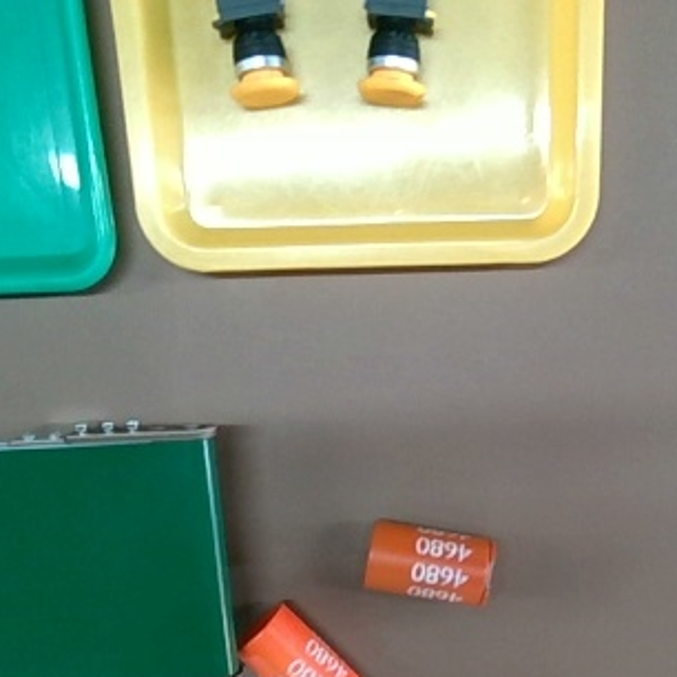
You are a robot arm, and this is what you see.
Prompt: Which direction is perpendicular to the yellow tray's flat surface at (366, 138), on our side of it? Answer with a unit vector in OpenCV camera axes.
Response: [-0.07, 0.07, -0.99]

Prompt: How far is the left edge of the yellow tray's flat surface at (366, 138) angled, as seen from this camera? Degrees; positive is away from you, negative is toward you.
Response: 2

